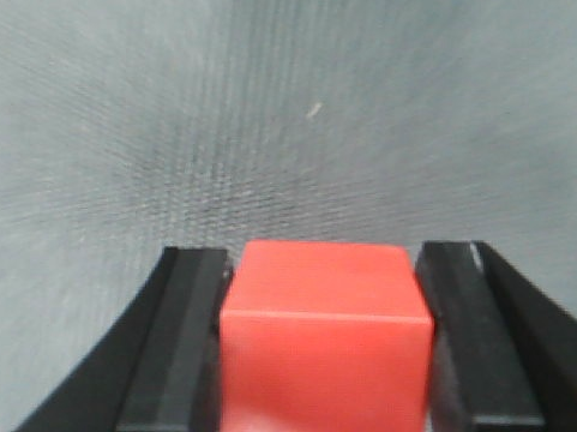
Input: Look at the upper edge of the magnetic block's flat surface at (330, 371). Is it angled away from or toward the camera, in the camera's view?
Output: Toward.
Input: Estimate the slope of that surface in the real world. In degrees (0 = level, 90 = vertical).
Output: 10 degrees.
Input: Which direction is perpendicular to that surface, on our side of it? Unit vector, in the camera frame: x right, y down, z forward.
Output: [-0.06, 0.43, -0.90]
